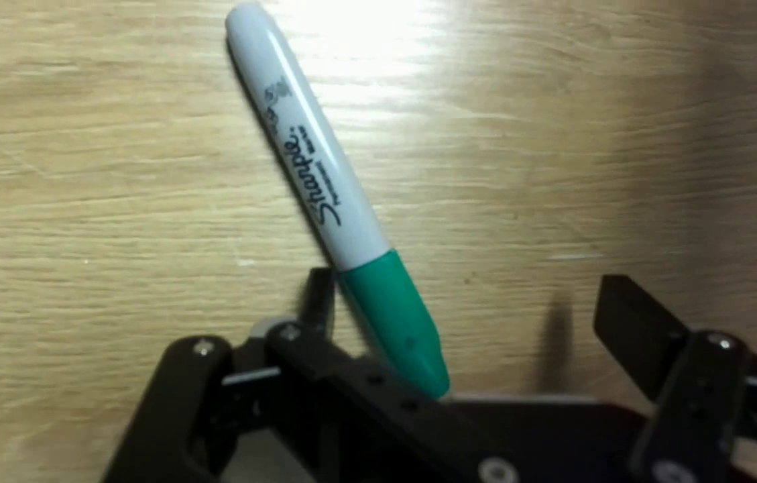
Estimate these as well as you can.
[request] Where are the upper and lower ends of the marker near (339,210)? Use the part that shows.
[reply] (231,8) and (439,396)
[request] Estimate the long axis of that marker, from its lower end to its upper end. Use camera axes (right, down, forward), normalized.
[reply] (-0.47, -0.88, -0.07)
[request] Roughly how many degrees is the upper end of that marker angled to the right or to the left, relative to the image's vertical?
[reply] 28° to the left.
